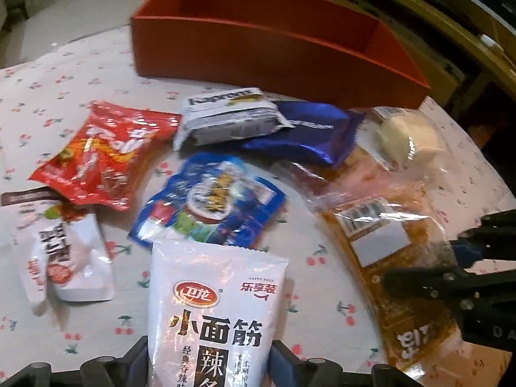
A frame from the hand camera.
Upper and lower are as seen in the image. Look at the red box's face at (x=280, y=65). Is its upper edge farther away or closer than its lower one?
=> closer
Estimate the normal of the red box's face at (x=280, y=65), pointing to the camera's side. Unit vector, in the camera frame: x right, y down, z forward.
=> x=-0.05, y=0.81, z=-0.59
